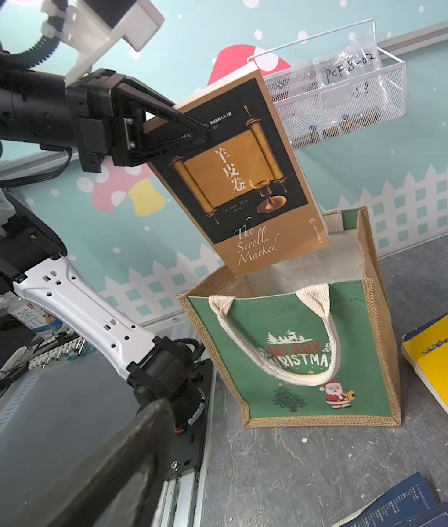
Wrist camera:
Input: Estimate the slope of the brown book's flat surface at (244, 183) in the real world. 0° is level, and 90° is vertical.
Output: 86°
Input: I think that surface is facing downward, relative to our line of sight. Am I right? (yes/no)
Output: yes
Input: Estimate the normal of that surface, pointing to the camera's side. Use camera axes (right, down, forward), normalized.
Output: (-0.10, 0.59, -0.80)
